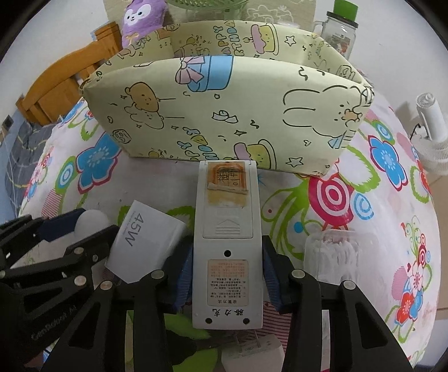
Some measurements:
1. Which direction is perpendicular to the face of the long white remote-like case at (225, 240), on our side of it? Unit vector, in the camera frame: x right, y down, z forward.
[-0.05, -0.46, -0.89]
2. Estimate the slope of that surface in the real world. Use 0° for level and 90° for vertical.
0 degrees
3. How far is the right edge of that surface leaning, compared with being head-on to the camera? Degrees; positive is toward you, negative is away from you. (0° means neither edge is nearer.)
3
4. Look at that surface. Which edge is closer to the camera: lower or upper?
lower
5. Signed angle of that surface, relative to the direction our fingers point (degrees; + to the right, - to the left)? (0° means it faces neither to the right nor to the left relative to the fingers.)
-3
